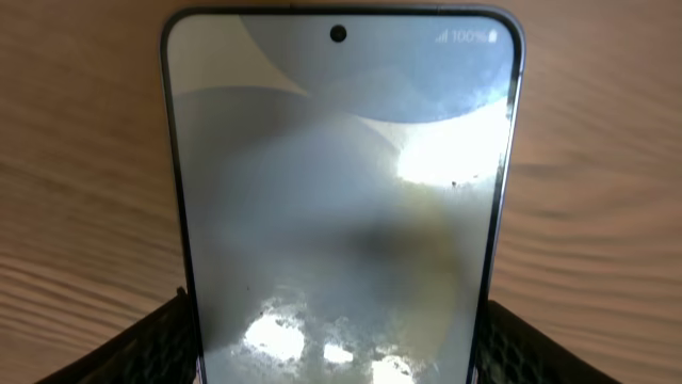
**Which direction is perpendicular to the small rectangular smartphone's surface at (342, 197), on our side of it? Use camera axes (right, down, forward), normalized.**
[-0.04, 0.31, -0.95]

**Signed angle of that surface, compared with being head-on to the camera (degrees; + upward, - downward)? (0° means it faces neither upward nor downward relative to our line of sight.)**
-19

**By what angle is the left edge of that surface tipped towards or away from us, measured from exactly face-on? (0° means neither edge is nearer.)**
Away from us by 2°

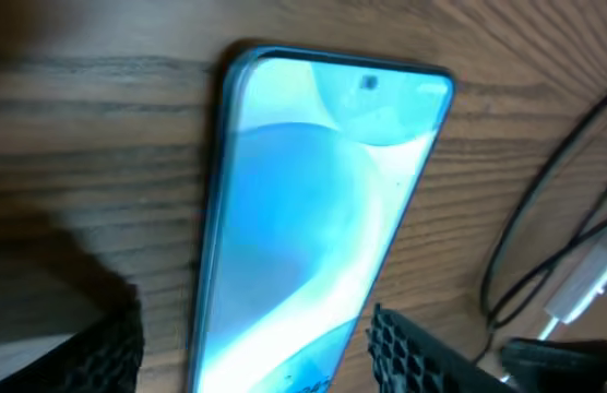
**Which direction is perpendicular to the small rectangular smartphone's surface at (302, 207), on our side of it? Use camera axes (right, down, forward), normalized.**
[0.56, 0.49, -0.67]

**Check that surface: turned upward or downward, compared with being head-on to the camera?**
Downward

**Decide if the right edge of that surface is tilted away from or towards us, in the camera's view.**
Away from us

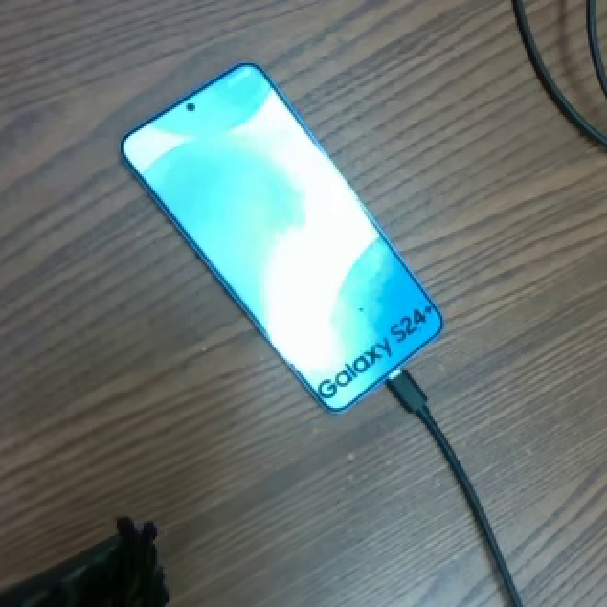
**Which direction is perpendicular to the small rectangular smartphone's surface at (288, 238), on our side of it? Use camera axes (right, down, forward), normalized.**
[0.05, -0.01, -1.00]

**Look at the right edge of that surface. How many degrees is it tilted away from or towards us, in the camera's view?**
Away from us by 2°

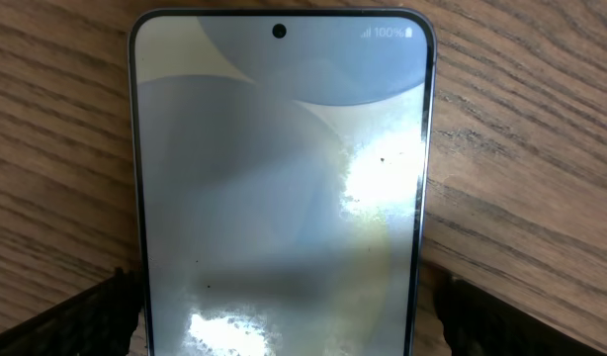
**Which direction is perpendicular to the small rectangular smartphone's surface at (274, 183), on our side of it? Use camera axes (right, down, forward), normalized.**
[0.03, 0.17, -0.99]

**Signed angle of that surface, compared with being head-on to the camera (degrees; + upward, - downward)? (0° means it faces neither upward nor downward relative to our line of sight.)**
-11

